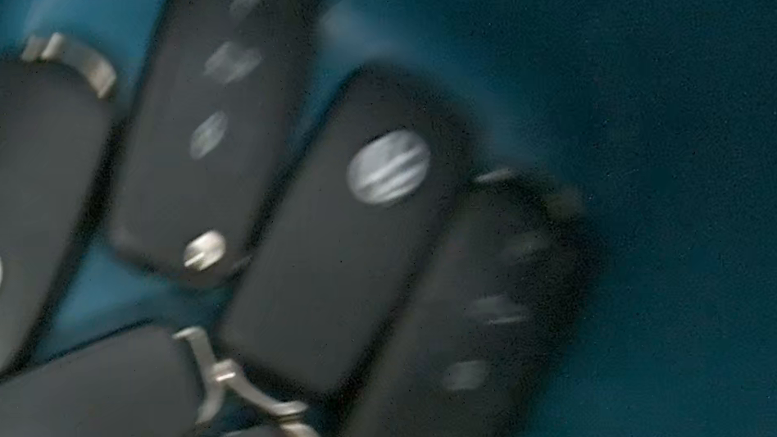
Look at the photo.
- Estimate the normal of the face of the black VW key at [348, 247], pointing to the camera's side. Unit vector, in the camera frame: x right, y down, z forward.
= x=0.37, y=-0.20, z=-0.91
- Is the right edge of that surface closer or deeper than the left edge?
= deeper
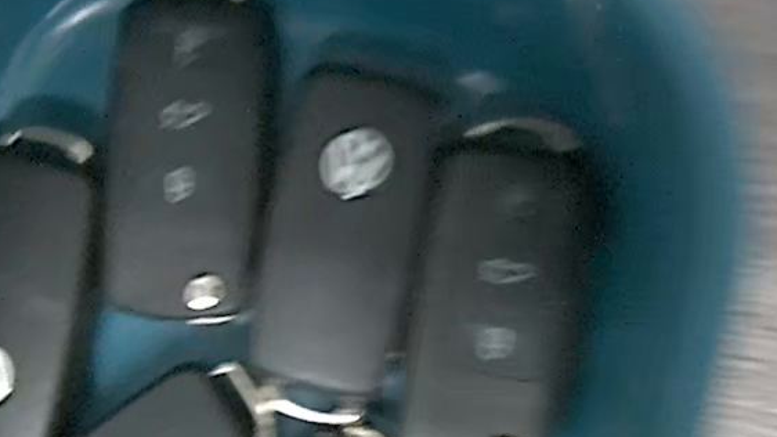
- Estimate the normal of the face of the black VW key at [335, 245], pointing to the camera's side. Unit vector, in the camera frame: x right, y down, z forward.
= x=-0.15, y=-0.06, z=-0.99
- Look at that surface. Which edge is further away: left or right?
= the left edge
